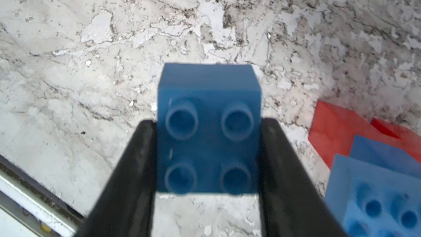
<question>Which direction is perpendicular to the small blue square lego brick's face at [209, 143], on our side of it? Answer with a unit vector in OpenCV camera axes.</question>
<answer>[0.06, 0.44, -0.90]</answer>
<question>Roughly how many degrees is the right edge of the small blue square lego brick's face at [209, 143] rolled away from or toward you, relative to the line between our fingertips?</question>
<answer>2° away.</answer>
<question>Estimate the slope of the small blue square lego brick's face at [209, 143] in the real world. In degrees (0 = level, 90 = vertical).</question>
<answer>4°.</answer>
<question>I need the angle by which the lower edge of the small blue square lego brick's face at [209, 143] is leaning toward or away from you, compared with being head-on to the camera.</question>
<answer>30° away.</answer>
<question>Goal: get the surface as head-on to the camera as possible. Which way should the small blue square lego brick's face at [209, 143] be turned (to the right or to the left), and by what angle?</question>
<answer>Turn it 4° left.</answer>
